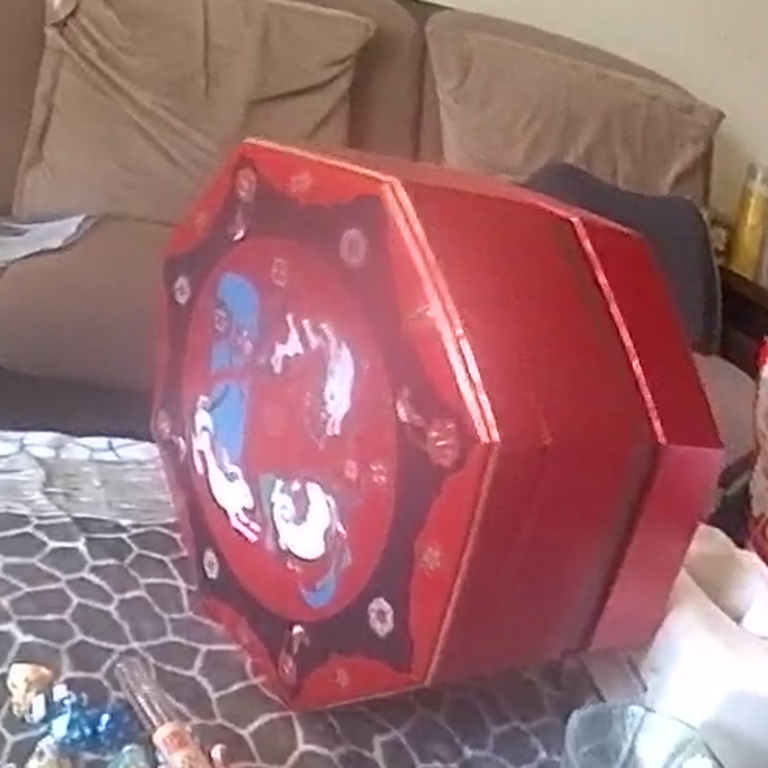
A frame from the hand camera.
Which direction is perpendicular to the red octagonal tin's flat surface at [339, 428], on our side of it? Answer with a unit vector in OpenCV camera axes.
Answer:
(-0.77, 0.03, -0.63)
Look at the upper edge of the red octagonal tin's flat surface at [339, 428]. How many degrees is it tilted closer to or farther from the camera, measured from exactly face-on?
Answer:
6° closer to the camera
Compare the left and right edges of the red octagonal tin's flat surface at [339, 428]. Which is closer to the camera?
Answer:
The right edge
